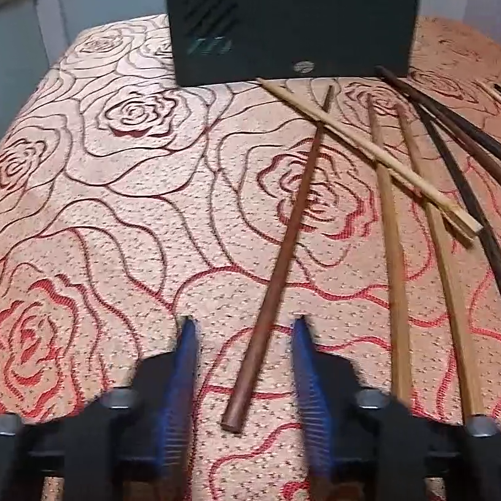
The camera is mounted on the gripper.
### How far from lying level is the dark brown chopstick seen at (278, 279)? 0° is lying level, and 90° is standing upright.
0 deg

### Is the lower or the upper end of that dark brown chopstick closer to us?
Lower

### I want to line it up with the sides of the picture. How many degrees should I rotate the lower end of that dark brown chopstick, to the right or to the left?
Turn it 17 deg right

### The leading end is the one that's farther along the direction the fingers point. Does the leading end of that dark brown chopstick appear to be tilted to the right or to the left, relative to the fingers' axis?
Right

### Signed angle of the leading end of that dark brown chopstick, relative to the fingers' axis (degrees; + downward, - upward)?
-31

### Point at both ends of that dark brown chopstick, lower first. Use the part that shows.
(229, 431) and (321, 124)

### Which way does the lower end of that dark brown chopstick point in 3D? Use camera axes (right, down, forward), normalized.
x=-0.27, y=0.71, z=-0.64

